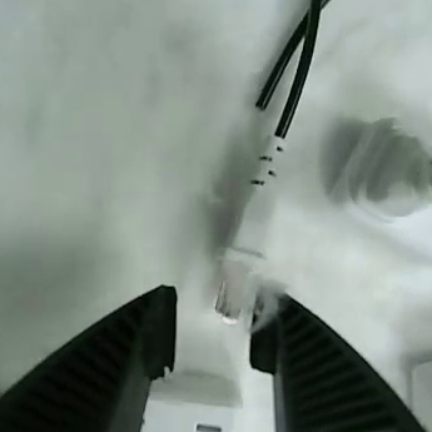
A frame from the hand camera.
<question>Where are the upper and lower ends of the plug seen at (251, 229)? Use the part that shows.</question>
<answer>(278, 137) and (225, 322)</answer>
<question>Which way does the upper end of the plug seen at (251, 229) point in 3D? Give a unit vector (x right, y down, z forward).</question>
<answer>x=0.28, y=-0.96, z=0.10</answer>
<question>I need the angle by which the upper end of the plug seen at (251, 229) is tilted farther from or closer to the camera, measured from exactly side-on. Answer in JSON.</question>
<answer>{"direction": "farther", "degrees": 5}</answer>
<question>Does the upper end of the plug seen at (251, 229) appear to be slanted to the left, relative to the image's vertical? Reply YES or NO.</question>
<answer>NO</answer>
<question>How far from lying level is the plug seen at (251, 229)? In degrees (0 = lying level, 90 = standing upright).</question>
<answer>6 degrees.</answer>
